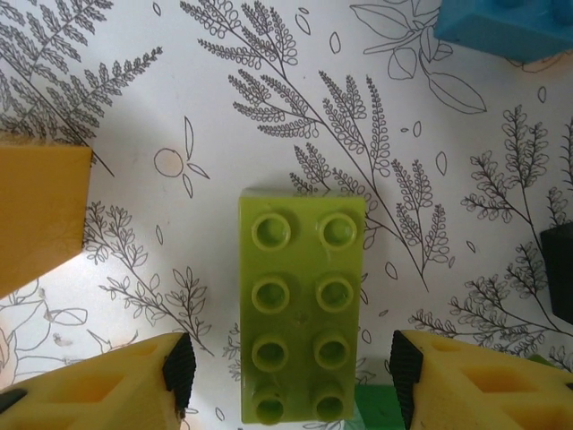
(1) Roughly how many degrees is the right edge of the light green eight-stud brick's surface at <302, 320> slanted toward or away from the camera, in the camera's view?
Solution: away by 8°
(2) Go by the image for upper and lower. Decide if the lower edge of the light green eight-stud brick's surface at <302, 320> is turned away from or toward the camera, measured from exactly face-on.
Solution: away
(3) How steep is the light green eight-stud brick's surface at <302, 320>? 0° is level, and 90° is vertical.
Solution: 2°
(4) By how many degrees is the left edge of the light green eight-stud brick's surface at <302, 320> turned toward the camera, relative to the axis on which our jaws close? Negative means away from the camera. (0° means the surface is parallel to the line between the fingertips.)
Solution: 5
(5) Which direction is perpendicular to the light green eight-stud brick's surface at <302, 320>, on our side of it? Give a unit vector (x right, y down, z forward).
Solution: [0.08, 0.22, -0.97]
